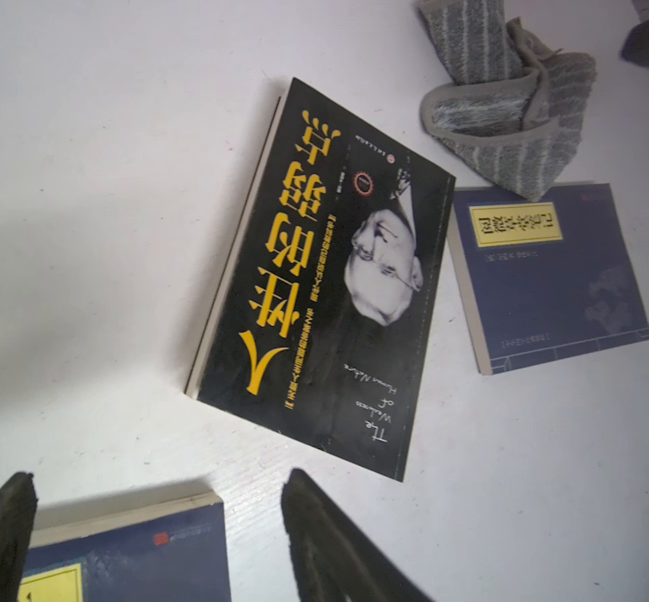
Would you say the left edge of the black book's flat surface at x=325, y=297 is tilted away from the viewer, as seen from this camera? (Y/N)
N
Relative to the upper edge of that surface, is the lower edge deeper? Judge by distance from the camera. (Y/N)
N
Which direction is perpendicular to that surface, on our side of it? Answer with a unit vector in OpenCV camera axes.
x=0.65, y=-0.13, z=-0.75
